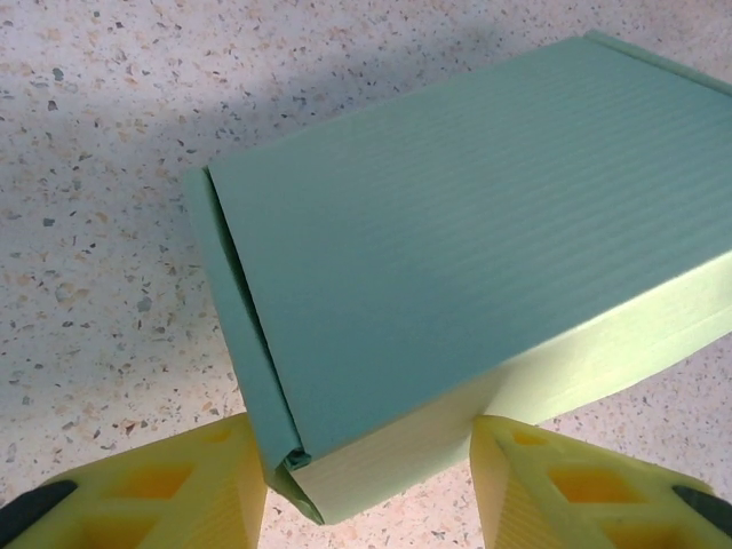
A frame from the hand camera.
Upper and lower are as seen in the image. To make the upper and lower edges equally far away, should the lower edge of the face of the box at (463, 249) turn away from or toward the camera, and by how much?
turn it 43° away from the camera

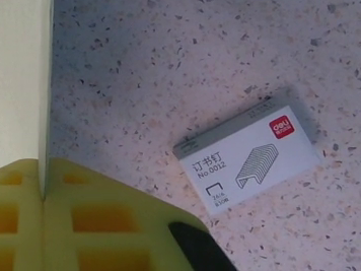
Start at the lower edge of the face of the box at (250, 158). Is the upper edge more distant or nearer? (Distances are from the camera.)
nearer

